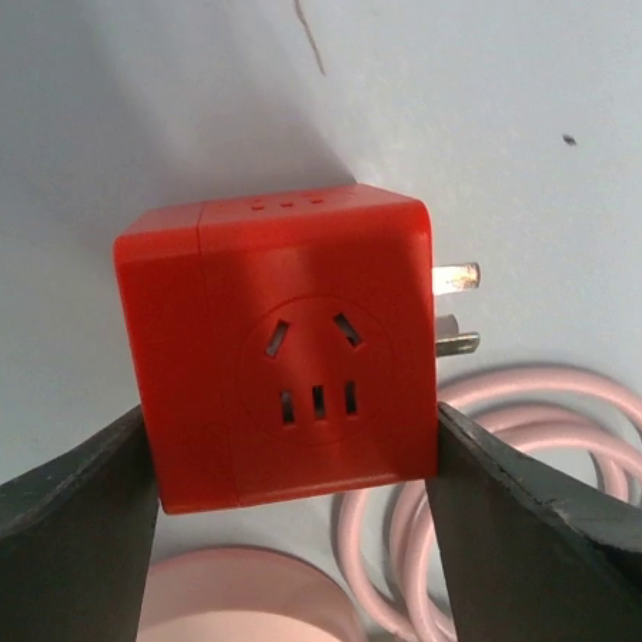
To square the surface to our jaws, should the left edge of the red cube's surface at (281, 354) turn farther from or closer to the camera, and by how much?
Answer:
Turn it 5 degrees farther from the camera
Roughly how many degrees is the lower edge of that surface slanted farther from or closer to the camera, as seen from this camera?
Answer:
16 degrees farther
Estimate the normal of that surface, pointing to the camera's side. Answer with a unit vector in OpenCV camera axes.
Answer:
(0.13, 0.22, -0.97)
